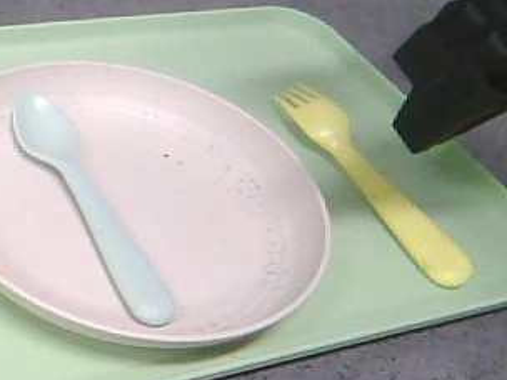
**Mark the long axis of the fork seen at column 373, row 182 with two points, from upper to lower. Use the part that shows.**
column 289, row 85 and column 461, row 285

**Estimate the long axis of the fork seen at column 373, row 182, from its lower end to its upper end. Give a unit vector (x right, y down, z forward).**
x=-0.46, y=-0.66, z=0.59

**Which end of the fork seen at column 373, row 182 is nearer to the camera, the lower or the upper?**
the lower end

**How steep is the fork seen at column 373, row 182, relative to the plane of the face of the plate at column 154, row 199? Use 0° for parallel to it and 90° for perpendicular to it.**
1°

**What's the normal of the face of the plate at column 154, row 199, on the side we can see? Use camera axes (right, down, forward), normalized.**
x=0.34, y=-0.73, z=-0.59

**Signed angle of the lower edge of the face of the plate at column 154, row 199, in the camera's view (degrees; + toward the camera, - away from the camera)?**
49

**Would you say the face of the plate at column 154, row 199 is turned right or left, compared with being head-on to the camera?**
right

